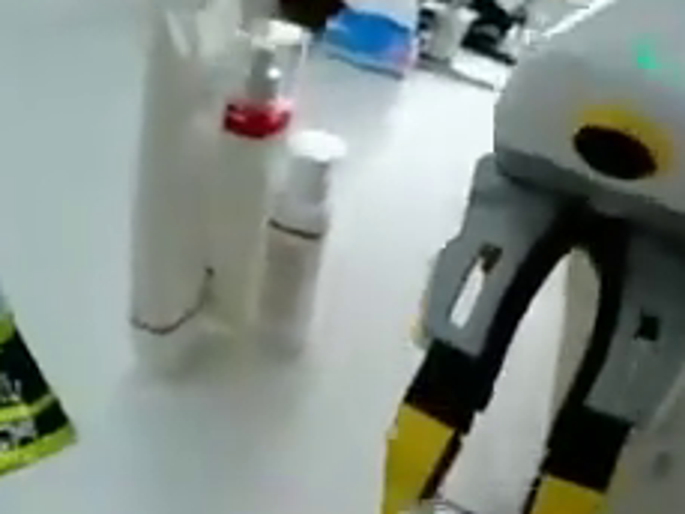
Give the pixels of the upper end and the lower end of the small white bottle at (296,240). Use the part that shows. (315,131) and (280,350)
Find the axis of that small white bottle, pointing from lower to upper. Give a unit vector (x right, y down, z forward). [0.17, -0.87, -0.47]
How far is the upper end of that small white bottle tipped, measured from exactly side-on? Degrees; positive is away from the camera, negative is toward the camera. -28
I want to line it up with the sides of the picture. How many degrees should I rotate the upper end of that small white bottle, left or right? Turn it left by 9°.
